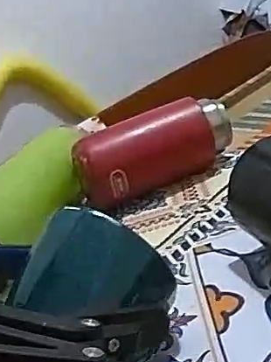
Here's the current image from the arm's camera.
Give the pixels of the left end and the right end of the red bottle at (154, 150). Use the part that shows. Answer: (81, 184) and (228, 117)
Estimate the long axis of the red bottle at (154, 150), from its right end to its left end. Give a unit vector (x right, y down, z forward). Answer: (-0.89, 0.41, -0.20)
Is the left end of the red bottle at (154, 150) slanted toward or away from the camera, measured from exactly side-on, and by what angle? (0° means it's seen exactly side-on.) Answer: Toward by 15 deg.
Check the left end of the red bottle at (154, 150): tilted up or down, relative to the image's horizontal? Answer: Down.
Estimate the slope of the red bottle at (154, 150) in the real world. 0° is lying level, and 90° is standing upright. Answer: 3 deg.
